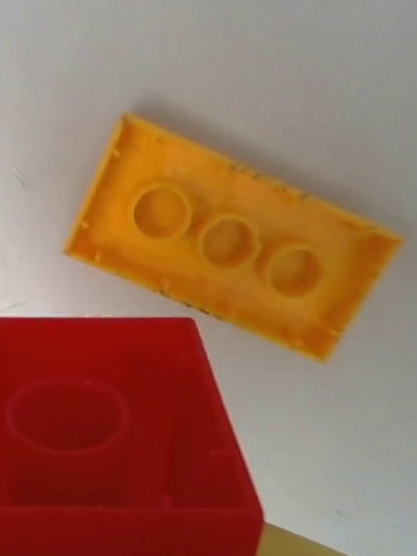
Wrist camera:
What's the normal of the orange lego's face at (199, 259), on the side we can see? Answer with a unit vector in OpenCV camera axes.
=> x=0.25, y=0.15, z=-0.96
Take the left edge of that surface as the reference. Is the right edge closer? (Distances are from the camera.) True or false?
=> False
